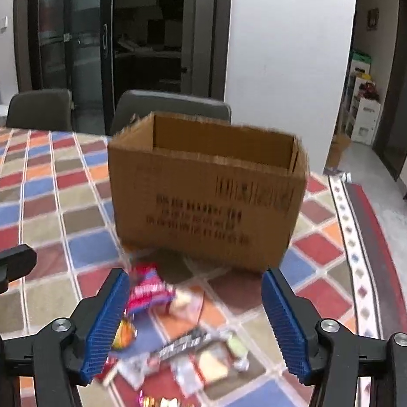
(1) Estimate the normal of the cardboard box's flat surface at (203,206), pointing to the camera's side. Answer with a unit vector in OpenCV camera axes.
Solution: [-0.24, 0.54, -0.81]
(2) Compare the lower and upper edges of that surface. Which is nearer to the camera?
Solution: The upper edge.
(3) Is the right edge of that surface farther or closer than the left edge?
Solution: Closer.
